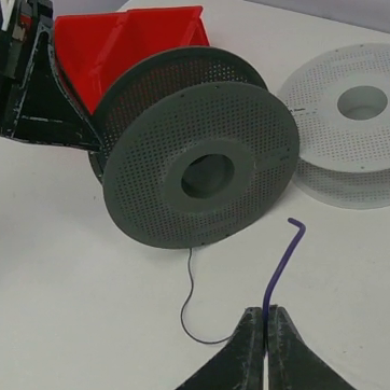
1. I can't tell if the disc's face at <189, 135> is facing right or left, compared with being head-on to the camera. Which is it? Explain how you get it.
Normal (right, down, forward): (0.30, 0.56, -0.77)
Result: Right
